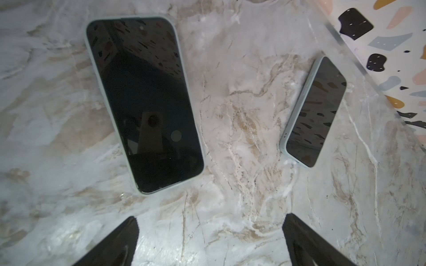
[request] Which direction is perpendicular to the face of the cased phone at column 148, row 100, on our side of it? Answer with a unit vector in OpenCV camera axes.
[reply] x=0.38, y=0.06, z=-0.92
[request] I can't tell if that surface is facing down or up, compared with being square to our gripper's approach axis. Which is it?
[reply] Up
